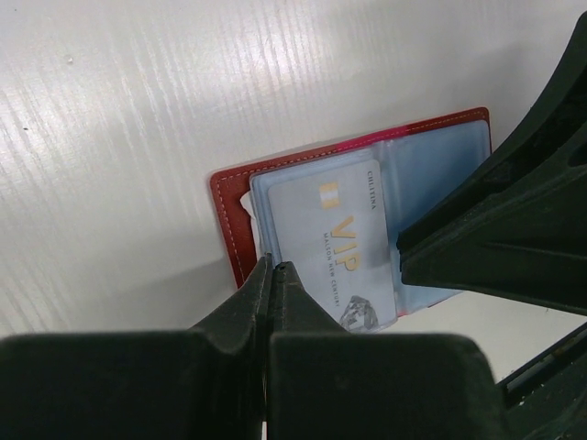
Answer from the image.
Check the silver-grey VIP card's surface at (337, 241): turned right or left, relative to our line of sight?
right
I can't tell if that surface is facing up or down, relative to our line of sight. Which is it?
down
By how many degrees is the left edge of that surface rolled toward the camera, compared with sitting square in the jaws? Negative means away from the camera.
24
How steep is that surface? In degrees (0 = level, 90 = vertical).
3°
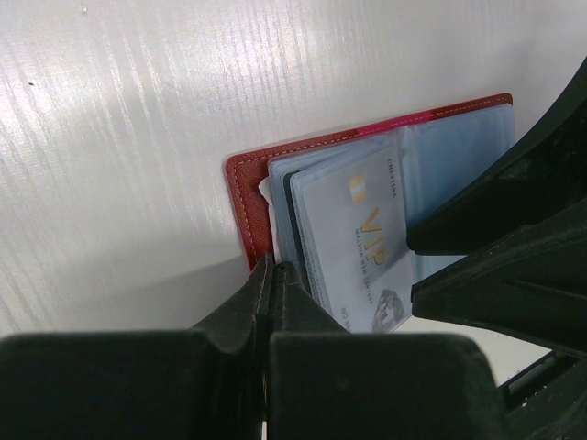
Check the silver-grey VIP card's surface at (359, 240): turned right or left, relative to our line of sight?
right
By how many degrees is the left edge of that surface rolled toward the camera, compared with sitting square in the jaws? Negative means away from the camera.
30
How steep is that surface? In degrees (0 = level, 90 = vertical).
6°
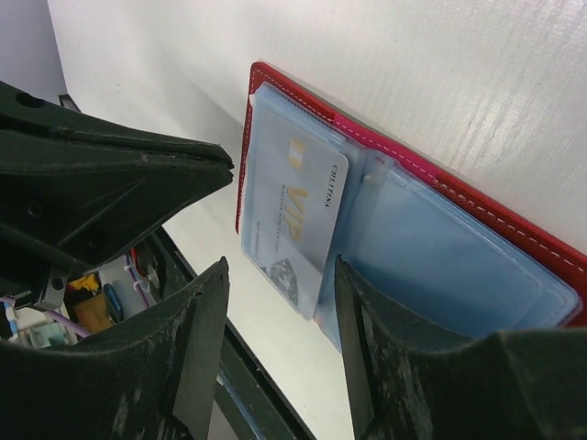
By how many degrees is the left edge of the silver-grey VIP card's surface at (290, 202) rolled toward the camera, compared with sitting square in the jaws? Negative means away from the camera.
-51
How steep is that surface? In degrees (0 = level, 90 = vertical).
2°
